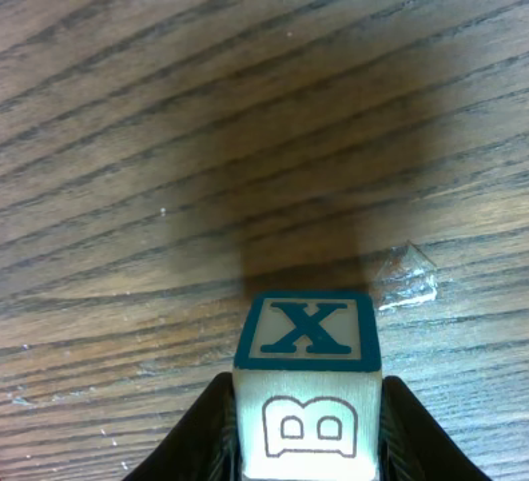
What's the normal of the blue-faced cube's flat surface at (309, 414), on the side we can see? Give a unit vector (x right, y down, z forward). [-0.16, 0.26, -0.95]
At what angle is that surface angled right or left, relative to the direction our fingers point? 1° left.
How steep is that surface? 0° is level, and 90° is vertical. 8°.
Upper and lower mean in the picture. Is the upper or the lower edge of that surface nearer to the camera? Upper.
